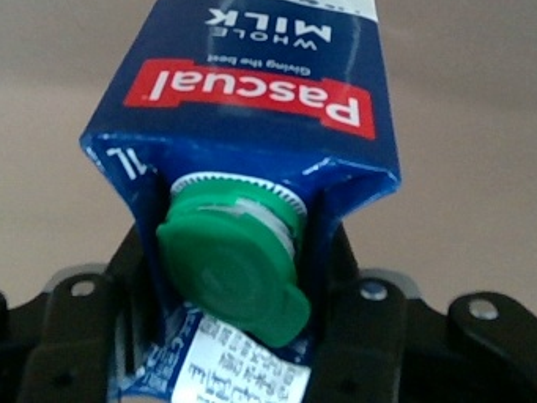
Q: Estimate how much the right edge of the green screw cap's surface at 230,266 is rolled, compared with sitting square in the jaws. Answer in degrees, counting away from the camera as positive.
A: -20
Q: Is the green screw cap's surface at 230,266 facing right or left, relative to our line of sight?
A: Left
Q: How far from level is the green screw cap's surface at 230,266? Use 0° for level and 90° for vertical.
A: 17°
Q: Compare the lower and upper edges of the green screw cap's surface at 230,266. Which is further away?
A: The lower edge
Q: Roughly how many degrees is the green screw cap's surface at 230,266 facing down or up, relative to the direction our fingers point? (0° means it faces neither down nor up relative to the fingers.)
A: 22° down
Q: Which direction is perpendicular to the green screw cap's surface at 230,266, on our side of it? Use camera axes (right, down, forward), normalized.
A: x=-0.35, y=0.64, z=-0.69
